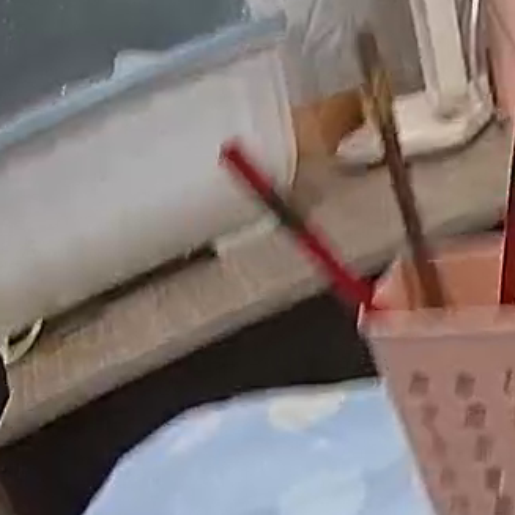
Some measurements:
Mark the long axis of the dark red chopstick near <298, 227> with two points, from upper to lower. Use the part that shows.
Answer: <223, 143> and <374, 312>
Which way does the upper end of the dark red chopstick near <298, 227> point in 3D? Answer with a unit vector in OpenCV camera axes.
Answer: (-0.67, -0.70, -0.25)
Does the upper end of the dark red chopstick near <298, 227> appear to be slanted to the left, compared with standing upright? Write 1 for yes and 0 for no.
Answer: 1
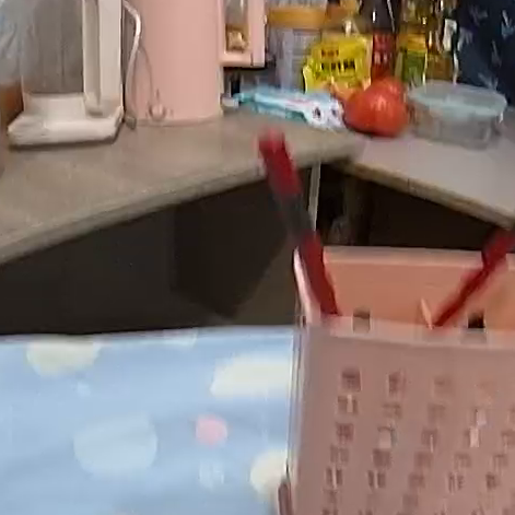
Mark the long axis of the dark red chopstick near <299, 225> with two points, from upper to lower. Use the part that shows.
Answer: <266, 133> and <332, 317>
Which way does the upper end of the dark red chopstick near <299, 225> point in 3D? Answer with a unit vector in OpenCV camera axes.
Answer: (-0.31, -0.72, -0.62)
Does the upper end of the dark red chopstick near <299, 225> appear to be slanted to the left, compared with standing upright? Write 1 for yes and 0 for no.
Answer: 1
